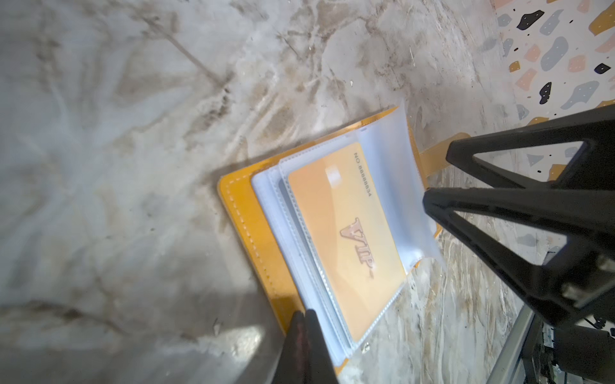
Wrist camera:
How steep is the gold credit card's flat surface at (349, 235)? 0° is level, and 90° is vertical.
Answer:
2 degrees
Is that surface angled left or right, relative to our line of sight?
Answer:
right
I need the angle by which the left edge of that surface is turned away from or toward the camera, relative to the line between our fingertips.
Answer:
34 degrees toward the camera
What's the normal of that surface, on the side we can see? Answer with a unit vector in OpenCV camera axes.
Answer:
(0.58, -0.15, -0.80)
